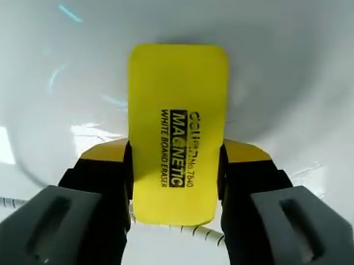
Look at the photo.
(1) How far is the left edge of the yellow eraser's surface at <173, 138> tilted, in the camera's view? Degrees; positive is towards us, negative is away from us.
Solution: 2
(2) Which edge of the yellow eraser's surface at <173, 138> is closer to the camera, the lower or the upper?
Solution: The upper edge
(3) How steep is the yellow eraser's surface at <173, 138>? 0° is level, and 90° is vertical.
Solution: 4°
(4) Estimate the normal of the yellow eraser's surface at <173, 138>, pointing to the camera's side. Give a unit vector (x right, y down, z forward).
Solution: x=0.04, y=0.32, z=-0.95
